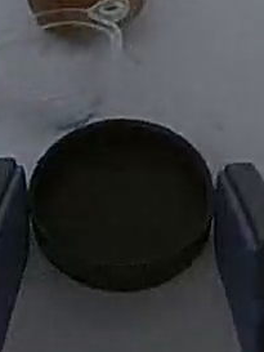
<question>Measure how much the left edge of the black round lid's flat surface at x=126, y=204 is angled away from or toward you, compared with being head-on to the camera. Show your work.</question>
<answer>Normal (right, down, forward): [0.00, -0.53, -0.85]
Result: 0 degrees</answer>
